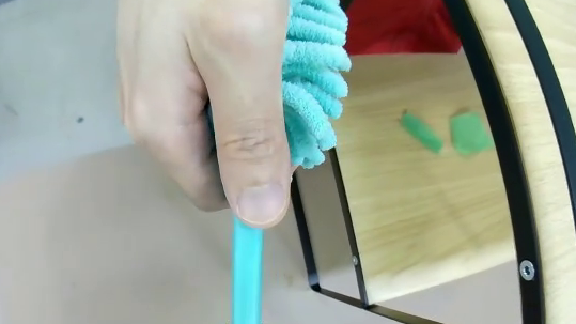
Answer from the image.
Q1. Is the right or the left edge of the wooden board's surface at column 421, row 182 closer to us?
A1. Left

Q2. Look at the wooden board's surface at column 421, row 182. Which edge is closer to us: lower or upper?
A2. Lower

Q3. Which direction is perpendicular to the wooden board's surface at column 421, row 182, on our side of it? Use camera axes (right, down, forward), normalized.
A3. x=0.20, y=-0.22, z=-0.95

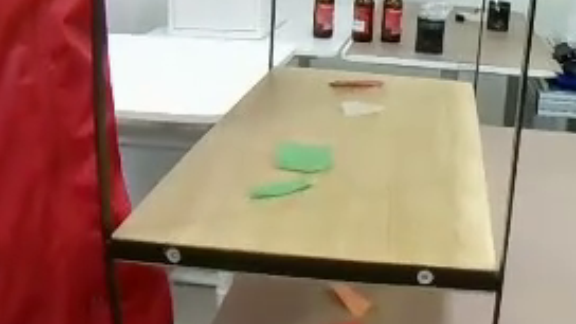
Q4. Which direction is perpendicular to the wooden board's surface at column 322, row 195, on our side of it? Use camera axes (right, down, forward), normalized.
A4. x=0.02, y=-0.94, z=-0.34

